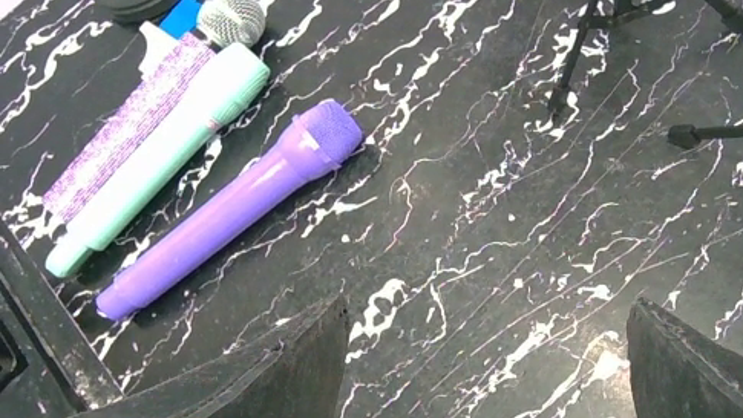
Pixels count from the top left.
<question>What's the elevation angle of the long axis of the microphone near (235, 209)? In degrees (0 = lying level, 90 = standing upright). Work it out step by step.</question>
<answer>Ends: right (350, 116); left (104, 315)
Axis, left to right (right, down, forward): x=0.77, y=-0.62, z=-0.15
Up: x=-0.36, y=-0.37, z=-0.86
Result: 5 deg</answer>
